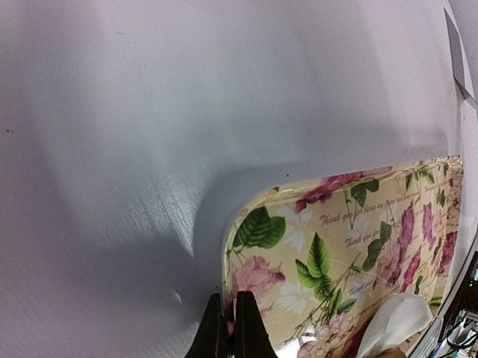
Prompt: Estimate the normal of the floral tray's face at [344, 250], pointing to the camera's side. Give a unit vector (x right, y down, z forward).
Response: [0.46, 0.08, -0.88]

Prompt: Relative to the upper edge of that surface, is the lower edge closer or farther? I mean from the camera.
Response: Farther

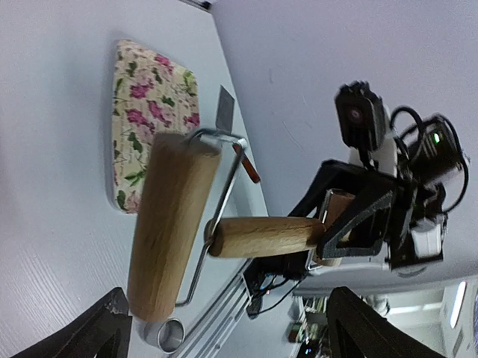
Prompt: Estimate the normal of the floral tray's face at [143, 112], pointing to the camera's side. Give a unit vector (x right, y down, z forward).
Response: [0.86, -0.14, -0.48]

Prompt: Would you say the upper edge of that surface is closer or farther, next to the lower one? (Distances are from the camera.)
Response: Farther

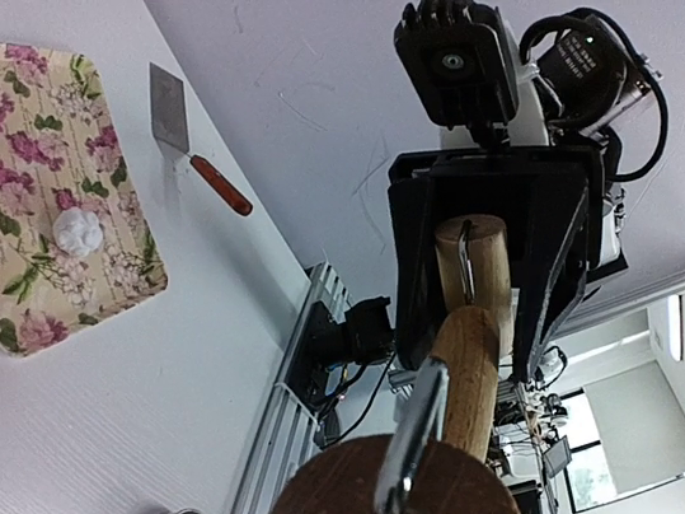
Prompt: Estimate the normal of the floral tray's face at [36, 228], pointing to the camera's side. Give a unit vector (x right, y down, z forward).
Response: [0.87, -0.35, -0.35]

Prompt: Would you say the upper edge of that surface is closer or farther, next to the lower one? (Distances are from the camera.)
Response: Farther

